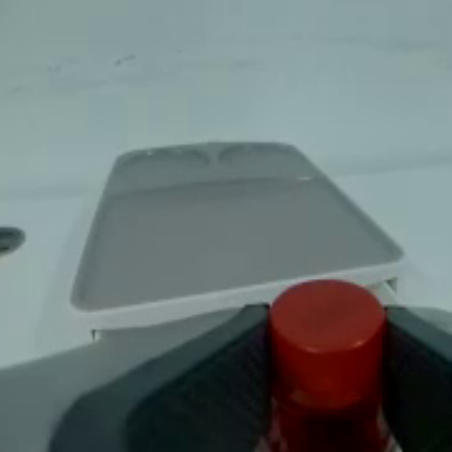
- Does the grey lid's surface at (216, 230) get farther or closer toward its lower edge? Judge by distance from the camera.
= closer
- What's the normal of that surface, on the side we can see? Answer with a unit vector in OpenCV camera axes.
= (-0.05, -0.87, -0.49)
